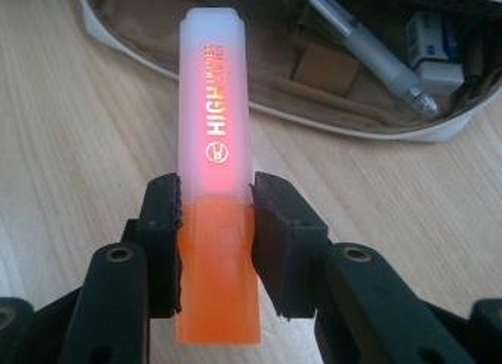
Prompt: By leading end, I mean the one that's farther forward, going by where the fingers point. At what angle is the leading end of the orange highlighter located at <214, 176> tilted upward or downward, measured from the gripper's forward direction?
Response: 53° up

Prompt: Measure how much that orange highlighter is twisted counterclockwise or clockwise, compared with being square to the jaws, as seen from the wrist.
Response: 1° CCW

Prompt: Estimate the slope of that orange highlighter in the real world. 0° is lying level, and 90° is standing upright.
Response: 1°

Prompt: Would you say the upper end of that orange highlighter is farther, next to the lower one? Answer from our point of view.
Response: yep

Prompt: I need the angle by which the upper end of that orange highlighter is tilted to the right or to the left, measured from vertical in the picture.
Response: 2° left

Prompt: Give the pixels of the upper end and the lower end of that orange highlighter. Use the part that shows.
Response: <207, 7> and <220, 343>

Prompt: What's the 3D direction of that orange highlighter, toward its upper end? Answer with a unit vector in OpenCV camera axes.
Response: x=-0.07, y=-0.94, z=0.32

